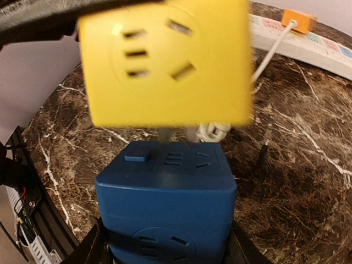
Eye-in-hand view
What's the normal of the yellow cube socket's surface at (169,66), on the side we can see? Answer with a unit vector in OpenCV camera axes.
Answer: (-0.13, 0.37, -0.92)
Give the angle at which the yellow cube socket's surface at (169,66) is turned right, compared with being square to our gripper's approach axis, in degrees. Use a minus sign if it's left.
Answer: -9
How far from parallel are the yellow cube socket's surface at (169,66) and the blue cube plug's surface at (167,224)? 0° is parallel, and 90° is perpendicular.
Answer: 10°
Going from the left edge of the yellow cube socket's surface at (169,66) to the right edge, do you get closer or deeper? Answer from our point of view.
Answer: closer
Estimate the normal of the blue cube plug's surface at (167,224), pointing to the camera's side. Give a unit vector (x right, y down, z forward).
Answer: (-0.05, 0.22, -0.97)
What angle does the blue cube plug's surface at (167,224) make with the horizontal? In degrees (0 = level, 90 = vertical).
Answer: 41°
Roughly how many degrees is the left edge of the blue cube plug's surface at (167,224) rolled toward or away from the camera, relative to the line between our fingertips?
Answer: 4° away from the camera
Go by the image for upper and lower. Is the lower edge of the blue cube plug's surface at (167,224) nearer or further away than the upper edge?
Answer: further away
